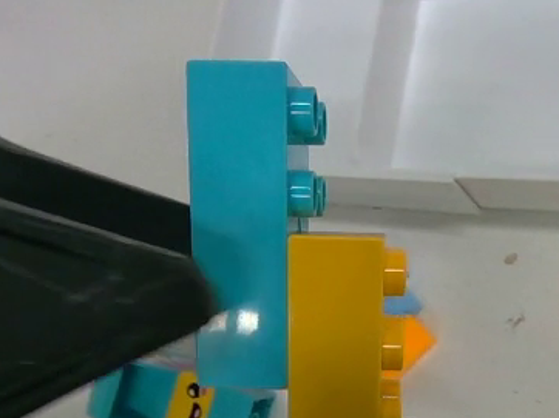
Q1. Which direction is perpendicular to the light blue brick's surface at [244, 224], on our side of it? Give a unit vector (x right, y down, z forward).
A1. [-0.13, 0.00, -0.99]

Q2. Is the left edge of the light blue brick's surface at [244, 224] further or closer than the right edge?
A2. Further.

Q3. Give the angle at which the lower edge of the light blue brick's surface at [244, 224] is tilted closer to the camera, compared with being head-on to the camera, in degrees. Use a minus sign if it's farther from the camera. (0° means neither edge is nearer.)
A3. -1

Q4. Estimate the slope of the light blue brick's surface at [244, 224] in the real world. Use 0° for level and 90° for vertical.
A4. 32°.

